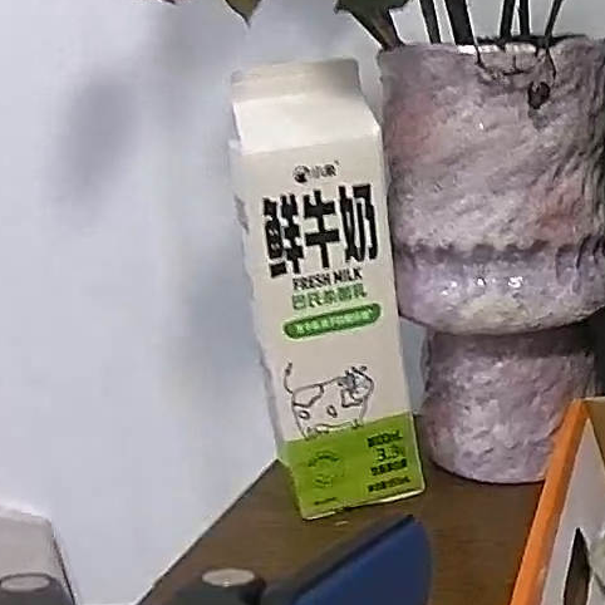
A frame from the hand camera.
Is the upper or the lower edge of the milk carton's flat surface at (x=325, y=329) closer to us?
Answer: upper
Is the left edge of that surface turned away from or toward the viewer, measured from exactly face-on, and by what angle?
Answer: 11° toward
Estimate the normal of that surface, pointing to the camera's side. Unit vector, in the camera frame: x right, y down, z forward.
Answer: (0.16, 0.23, -0.96)
